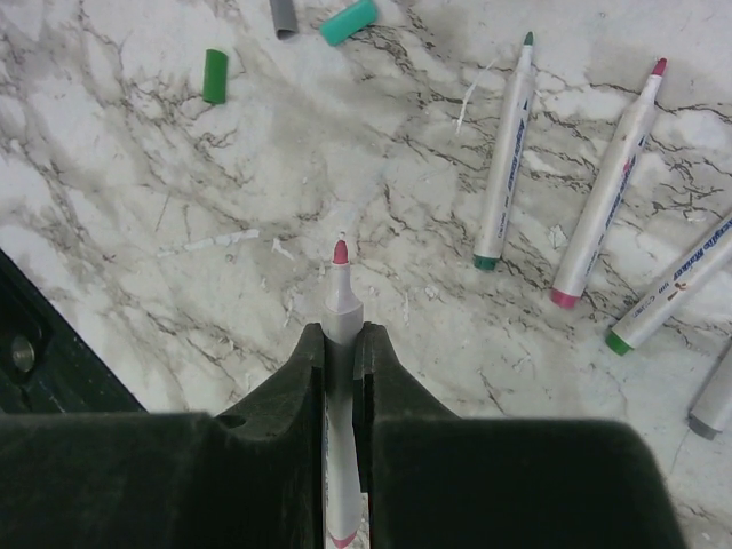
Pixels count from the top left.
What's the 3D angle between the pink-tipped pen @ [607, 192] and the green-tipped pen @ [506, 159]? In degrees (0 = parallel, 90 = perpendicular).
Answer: 8 deg
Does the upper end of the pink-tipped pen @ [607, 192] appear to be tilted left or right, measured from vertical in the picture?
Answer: right
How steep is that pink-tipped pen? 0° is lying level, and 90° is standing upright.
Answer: 0 deg
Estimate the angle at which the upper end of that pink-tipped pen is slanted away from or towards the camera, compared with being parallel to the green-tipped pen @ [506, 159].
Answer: 1 deg towards the camera
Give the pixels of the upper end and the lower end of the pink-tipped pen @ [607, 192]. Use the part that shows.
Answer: [662, 57] and [561, 306]
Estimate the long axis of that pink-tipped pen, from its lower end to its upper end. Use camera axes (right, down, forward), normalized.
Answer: x=0.28, y=-0.93, z=-0.23
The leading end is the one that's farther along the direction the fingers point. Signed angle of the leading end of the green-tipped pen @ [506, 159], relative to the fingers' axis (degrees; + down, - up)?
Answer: -49
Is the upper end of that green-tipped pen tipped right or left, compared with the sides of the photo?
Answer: right
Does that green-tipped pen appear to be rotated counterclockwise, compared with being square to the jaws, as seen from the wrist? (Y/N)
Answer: N
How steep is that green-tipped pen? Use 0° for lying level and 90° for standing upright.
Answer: 1 deg
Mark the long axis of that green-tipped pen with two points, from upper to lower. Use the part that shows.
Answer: [531, 32] and [483, 269]
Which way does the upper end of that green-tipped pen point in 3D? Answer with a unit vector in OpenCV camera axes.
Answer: x=0.16, y=-0.97, z=-0.15
